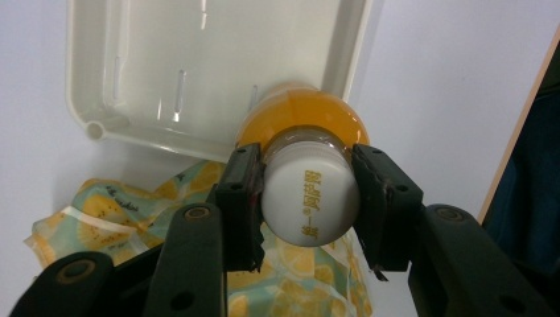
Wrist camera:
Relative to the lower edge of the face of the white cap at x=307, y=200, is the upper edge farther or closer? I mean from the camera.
Closer
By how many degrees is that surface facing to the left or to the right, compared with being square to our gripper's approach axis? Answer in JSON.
{"direction": "none", "degrees": 0}
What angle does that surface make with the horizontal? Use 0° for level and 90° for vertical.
3 deg
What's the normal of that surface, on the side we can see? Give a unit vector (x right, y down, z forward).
(0.00, 0.22, -0.98)
